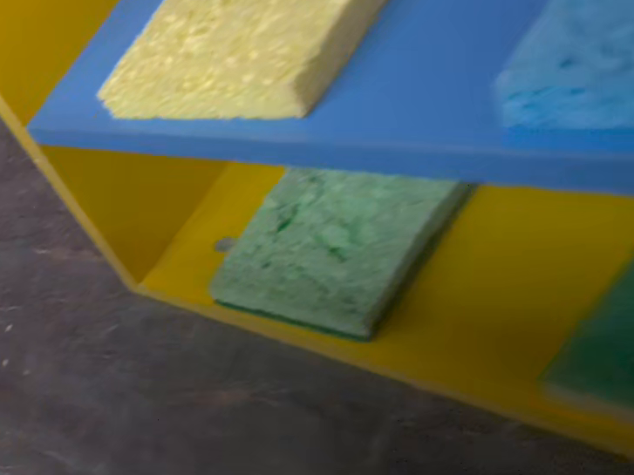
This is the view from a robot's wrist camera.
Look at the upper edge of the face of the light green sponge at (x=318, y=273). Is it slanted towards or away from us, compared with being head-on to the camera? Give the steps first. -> Normal (right, down, forward): x=-0.28, y=-0.61, z=-0.74
Result: Away.
